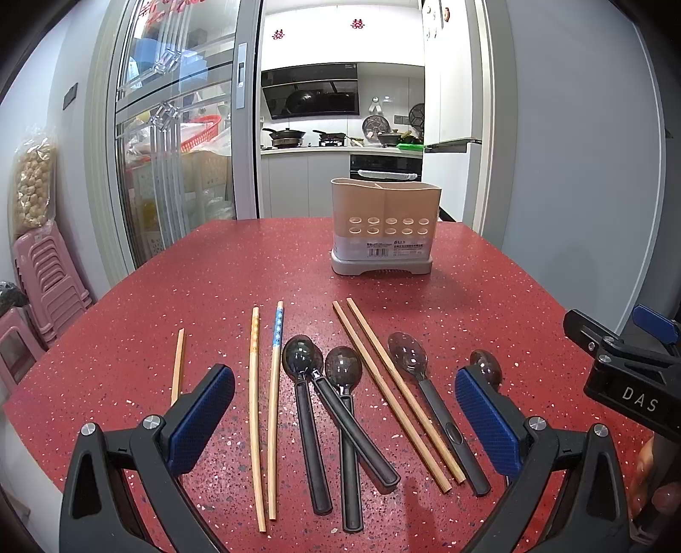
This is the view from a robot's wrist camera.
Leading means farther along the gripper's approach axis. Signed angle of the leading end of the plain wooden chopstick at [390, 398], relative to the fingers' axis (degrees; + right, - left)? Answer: -20
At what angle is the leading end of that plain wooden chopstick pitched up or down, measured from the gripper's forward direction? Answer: Up by 16°.
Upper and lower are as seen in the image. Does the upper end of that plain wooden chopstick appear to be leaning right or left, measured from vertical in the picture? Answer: Left.
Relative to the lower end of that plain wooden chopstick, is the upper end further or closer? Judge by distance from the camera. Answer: Further.
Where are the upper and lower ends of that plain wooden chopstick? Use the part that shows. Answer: [333, 301] and [448, 491]
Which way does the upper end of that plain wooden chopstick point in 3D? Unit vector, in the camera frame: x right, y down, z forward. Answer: [-0.33, -0.45, 0.83]
